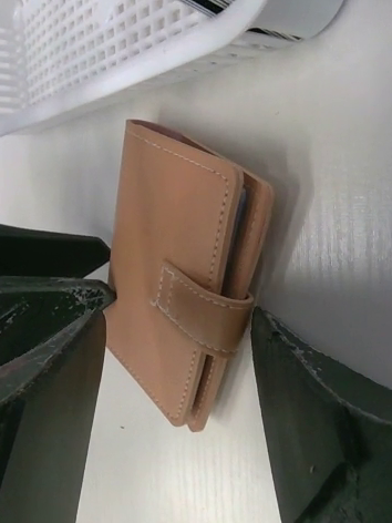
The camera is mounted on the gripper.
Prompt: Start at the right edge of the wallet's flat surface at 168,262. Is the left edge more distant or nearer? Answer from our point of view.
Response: More distant

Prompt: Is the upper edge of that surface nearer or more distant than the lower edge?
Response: Nearer

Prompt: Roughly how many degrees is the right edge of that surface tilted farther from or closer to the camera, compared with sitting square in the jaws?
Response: Closer by 52 degrees

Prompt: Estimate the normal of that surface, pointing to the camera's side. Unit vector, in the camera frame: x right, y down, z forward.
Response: (-0.77, 0.11, -0.62)

